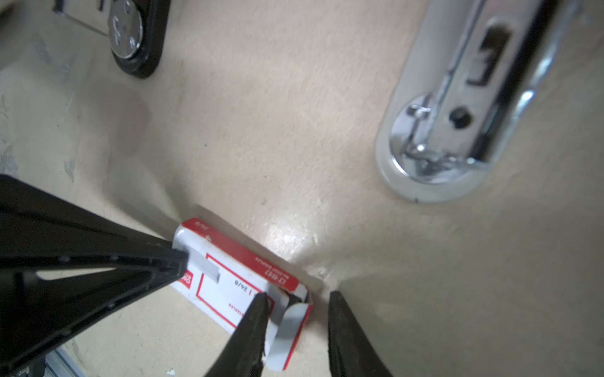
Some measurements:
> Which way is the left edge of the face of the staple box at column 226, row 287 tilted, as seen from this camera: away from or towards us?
away
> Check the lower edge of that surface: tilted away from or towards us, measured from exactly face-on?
away
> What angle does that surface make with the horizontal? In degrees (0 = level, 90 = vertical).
1 degree
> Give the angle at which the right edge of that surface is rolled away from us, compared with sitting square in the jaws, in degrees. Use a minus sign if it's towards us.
-22
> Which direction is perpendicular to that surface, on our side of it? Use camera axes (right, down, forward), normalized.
x=-0.35, y=0.13, z=-0.93
